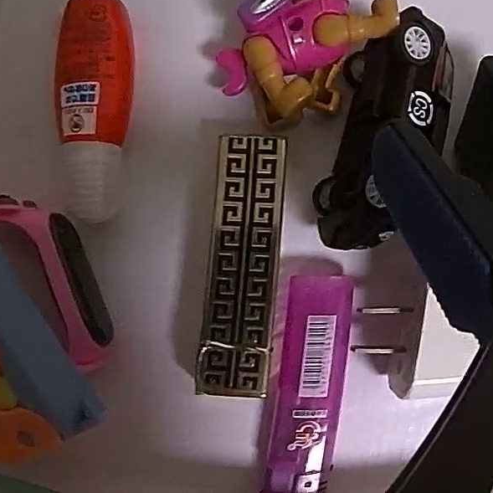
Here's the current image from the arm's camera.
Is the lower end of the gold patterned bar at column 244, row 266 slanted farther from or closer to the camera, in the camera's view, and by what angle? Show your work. Ends: lower column 227, row 396; upper column 255, row 134
Axis, upper to lower (right, down, forward): x=-0.08, y=1.00, z=-0.03
Result: 0 degrees
